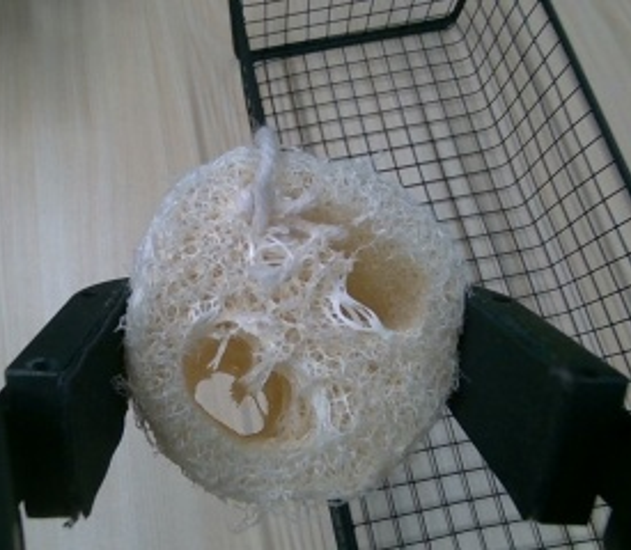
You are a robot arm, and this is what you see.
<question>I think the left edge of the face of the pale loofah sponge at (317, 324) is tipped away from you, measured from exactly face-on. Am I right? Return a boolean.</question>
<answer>false</answer>
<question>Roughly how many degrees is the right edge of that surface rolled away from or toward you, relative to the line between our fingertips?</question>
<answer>9 degrees away</answer>
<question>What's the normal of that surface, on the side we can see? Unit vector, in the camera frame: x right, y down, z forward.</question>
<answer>x=0.32, y=0.00, z=-0.95</answer>
